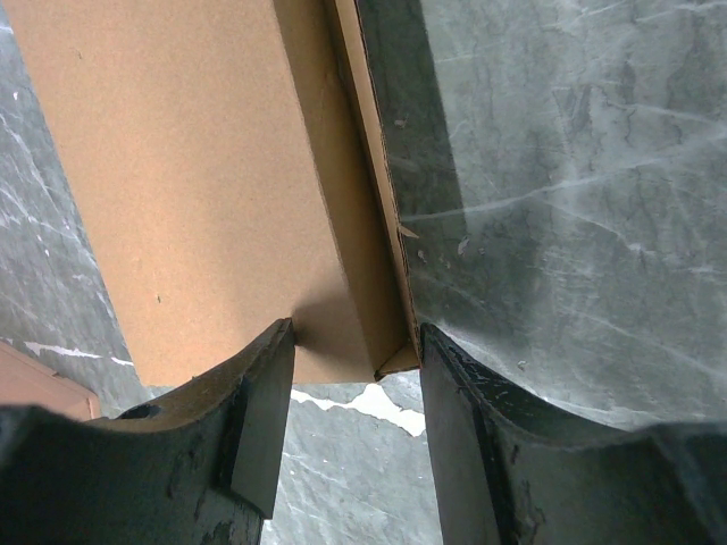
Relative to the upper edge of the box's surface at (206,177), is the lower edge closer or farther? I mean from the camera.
farther
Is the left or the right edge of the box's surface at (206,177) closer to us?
right
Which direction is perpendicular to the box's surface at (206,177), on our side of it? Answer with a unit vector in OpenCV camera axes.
x=-0.47, y=0.27, z=-0.84
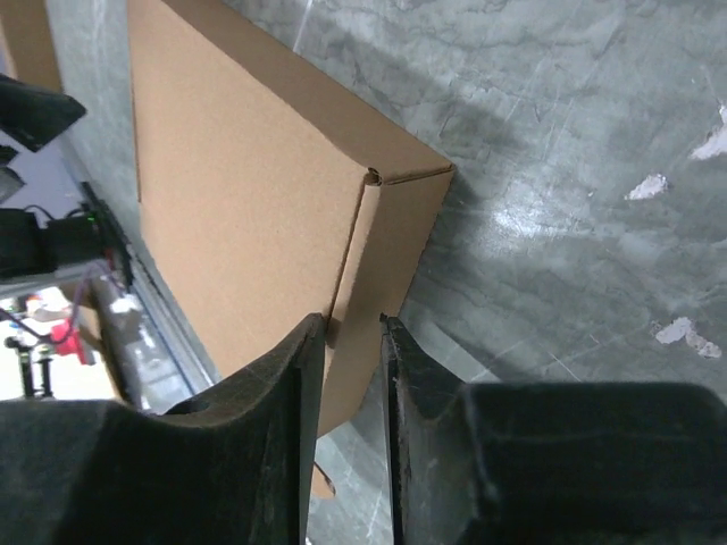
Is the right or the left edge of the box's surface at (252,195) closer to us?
right
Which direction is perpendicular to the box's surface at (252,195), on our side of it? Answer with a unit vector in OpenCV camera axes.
x=-0.75, y=0.24, z=-0.61
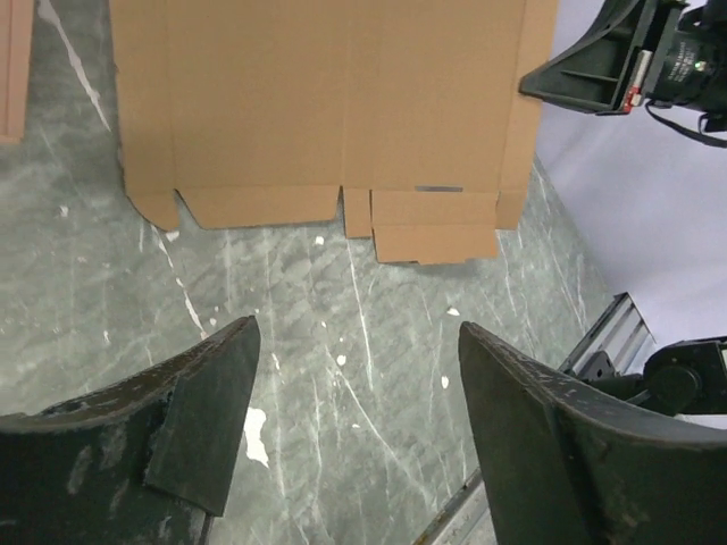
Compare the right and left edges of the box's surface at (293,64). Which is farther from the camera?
right
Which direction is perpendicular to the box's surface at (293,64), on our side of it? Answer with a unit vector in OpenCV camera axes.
x=0.45, y=0.30, z=-0.84
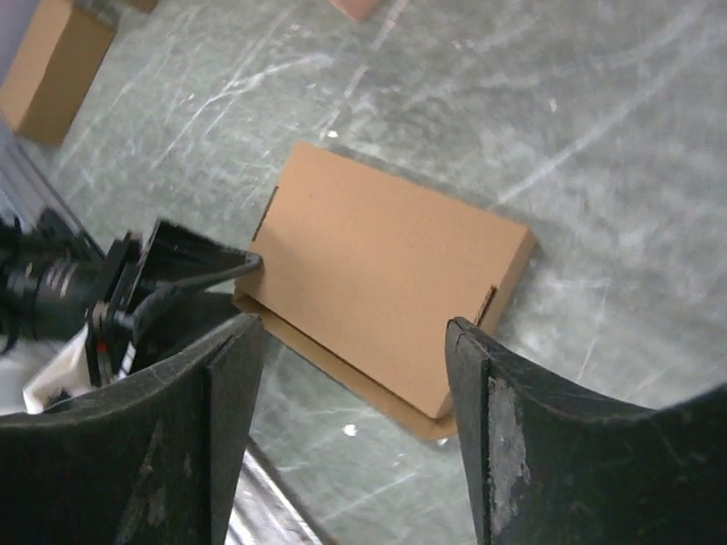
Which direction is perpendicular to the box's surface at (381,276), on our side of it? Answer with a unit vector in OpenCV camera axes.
x=-0.48, y=-0.13, z=-0.87
